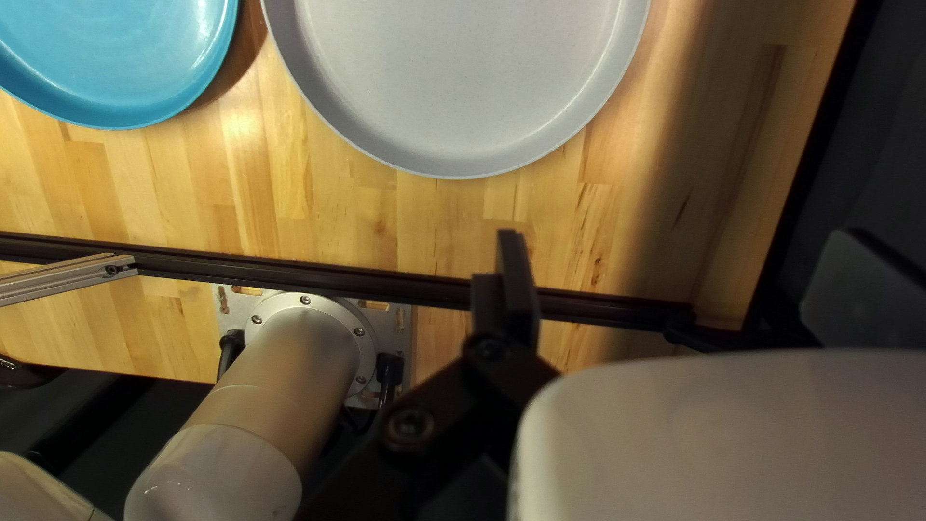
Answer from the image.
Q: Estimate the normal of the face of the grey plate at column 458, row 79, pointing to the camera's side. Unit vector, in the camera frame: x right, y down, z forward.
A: (-0.11, 0.44, -0.89)
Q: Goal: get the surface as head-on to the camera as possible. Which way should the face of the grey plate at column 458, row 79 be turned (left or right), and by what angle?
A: turn it right by 7°
